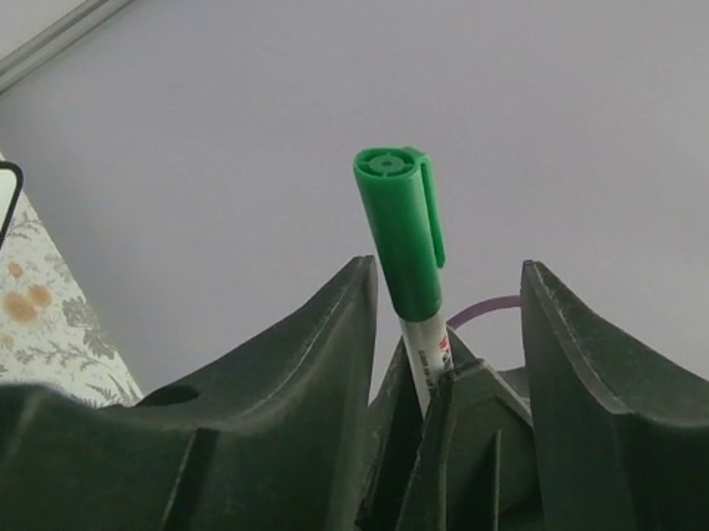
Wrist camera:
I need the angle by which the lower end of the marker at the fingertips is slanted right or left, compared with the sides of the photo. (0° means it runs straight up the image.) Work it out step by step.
Ends: lower 438,410; upper 388,145
Result: Right by 11°.
